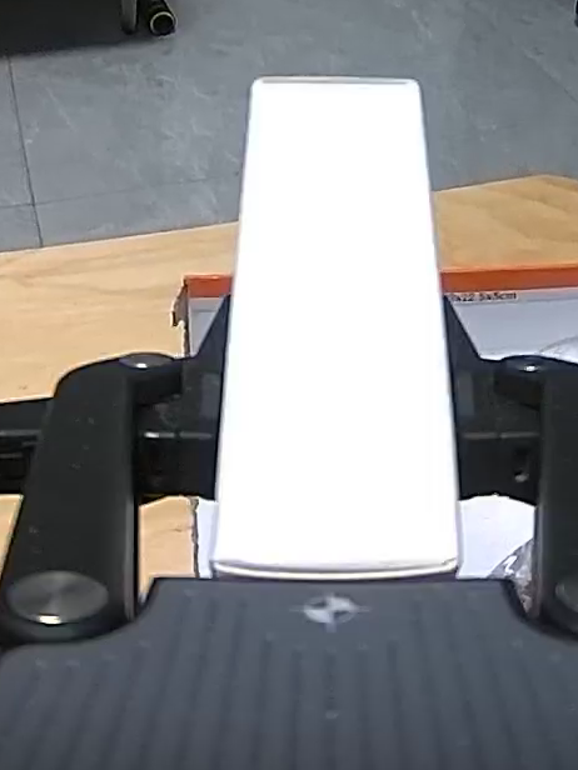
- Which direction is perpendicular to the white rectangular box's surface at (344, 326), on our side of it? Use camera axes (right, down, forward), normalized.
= x=-0.01, y=-0.50, z=-0.87
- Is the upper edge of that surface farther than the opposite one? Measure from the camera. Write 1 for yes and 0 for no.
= 1
